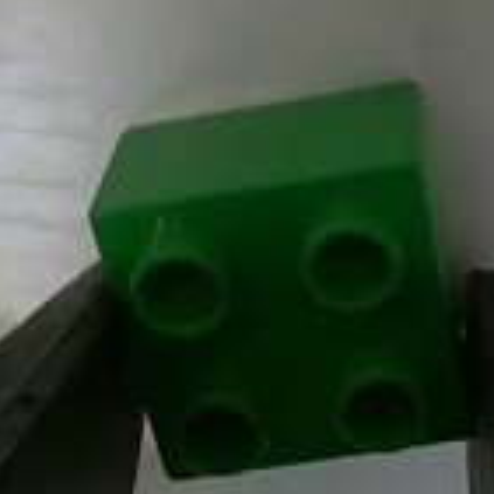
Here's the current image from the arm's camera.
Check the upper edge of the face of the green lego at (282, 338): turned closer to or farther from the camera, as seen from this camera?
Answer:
closer
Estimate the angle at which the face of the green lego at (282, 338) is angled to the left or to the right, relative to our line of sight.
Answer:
left by 5°
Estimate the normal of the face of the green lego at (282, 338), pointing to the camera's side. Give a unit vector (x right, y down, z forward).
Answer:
(-0.10, 0.49, -0.87)
